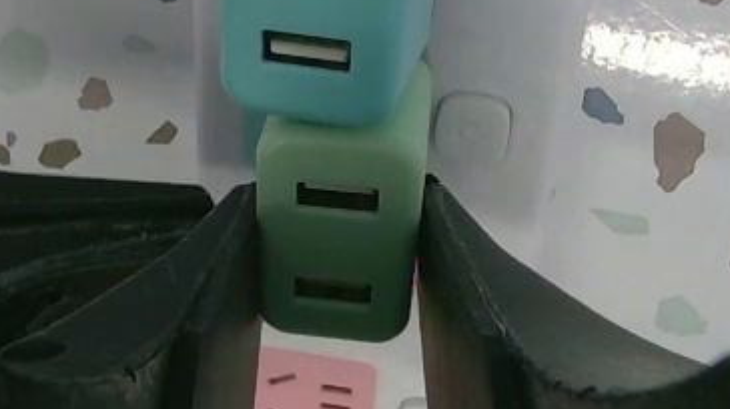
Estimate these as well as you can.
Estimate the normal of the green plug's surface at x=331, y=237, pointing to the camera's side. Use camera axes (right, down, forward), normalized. [-0.07, 0.56, -0.83]
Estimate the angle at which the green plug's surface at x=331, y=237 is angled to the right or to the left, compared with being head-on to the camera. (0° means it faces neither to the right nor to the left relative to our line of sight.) 7 degrees left
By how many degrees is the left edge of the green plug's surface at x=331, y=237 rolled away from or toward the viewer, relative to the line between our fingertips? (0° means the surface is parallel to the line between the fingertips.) 5 degrees away
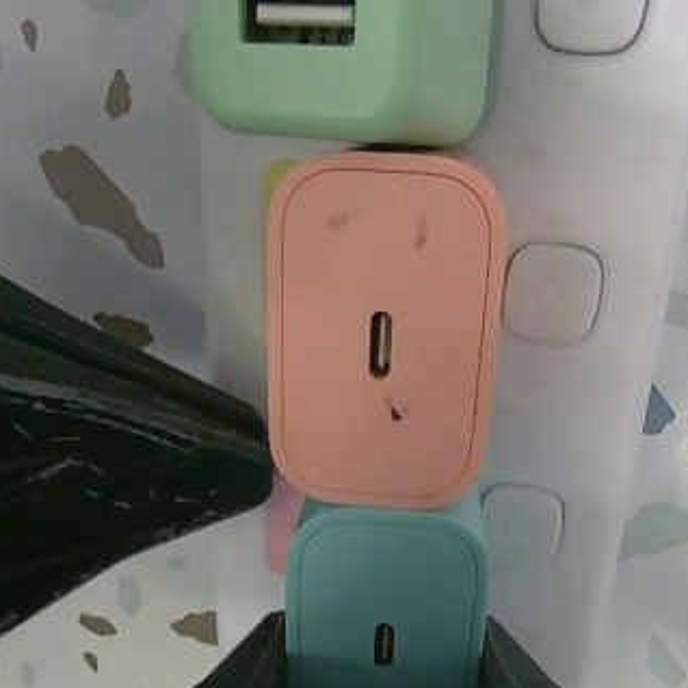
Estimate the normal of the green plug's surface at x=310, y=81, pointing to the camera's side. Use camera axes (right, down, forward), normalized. [-0.30, 0.23, -0.92]
